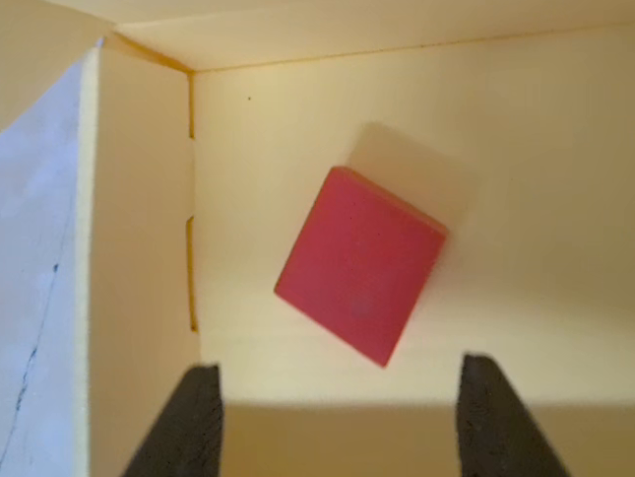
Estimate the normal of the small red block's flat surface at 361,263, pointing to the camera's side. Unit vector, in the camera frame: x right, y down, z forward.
(-0.12, 0.07, -0.99)
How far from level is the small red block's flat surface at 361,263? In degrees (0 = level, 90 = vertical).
6°
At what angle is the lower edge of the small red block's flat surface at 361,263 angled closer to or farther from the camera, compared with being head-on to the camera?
6° farther
